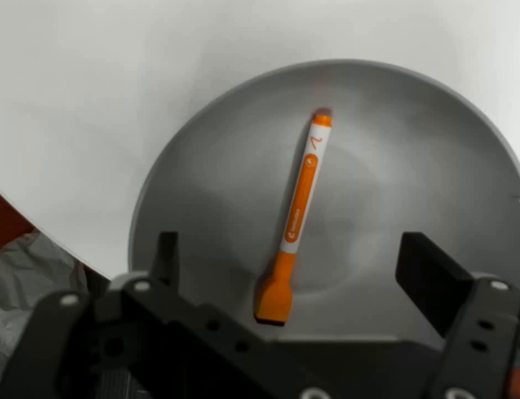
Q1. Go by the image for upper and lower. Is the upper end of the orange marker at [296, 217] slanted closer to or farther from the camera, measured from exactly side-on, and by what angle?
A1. 10° closer to the camera

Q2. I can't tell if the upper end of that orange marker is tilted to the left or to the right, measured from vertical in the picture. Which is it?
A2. To the right

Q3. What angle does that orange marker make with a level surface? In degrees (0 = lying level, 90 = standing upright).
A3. 3°

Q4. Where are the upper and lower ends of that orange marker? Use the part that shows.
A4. [326, 108] and [267, 324]

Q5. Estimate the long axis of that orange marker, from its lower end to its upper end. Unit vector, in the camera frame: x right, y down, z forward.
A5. (0.24, -0.96, -0.14)

